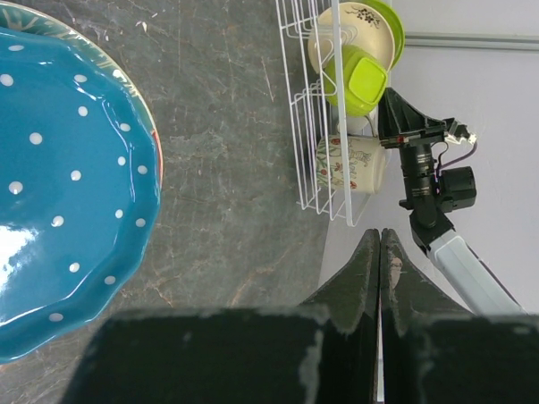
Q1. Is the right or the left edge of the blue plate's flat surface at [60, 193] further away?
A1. Right.

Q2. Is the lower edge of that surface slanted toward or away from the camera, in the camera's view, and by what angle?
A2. 7° away.

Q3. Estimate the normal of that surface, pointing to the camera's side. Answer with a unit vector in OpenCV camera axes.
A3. (0.88, 0.10, -0.47)

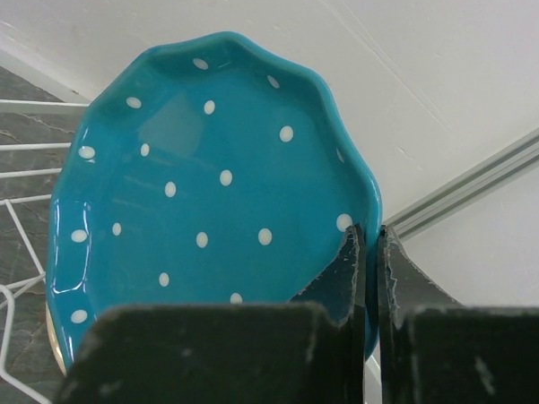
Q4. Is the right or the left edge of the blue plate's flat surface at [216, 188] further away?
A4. Left.

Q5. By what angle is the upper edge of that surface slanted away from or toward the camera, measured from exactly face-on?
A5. 3° away.

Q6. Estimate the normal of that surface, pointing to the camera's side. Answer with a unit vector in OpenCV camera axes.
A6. (-0.62, -0.01, -0.78)

